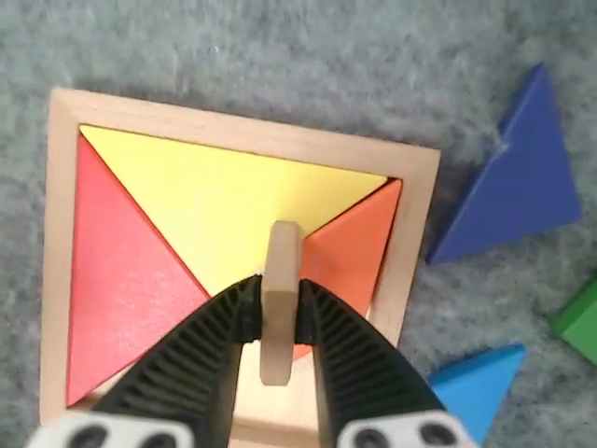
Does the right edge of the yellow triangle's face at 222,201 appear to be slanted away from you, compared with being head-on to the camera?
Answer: No
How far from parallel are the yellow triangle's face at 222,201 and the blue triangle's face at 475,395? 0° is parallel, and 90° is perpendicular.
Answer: 1 degree
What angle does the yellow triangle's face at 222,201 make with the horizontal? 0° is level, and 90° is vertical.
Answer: 2 degrees
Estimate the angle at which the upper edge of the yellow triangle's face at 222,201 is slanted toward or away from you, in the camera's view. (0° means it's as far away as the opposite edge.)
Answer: Toward by 12 degrees
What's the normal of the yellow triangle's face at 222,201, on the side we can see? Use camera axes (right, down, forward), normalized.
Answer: x=-0.08, y=0.24, z=-0.97
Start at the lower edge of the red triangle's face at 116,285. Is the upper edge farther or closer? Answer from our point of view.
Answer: Closer
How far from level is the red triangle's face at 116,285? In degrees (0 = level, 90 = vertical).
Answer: 0 degrees
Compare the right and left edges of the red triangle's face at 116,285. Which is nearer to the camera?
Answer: Right
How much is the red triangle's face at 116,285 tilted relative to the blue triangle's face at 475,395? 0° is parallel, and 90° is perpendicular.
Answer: 2 degrees
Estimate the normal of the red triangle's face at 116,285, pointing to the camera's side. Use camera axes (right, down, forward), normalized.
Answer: x=-0.07, y=0.21, z=-0.98
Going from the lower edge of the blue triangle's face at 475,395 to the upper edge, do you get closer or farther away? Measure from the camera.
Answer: Closer
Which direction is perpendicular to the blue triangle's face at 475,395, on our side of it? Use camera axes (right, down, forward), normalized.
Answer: x=-0.10, y=0.23, z=-0.97
